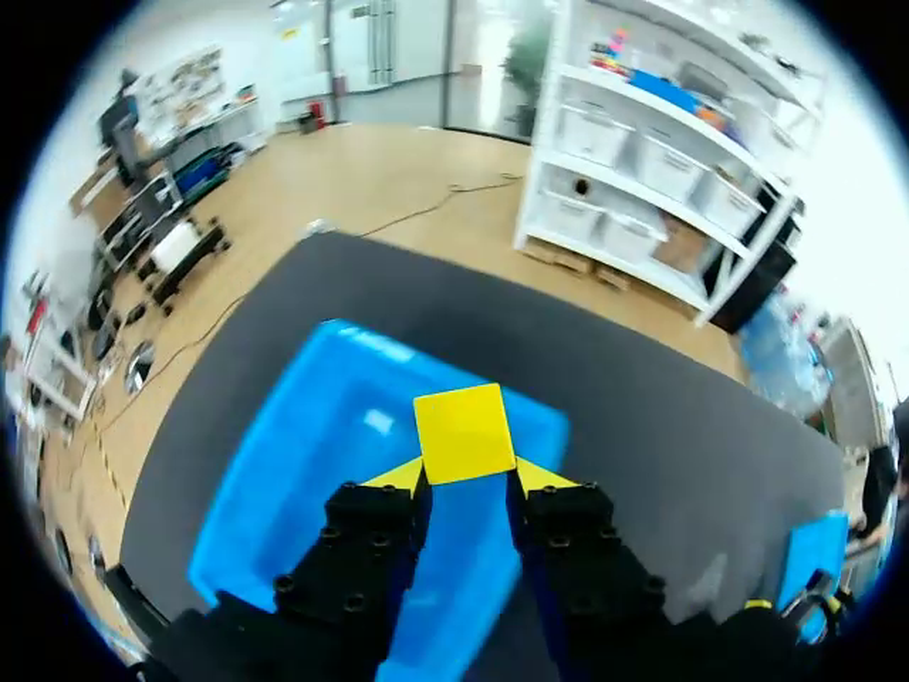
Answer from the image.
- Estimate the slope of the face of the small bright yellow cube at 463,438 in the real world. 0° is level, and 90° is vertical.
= 18°
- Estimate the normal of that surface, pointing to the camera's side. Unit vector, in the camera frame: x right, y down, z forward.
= x=-0.02, y=-0.28, z=-0.96
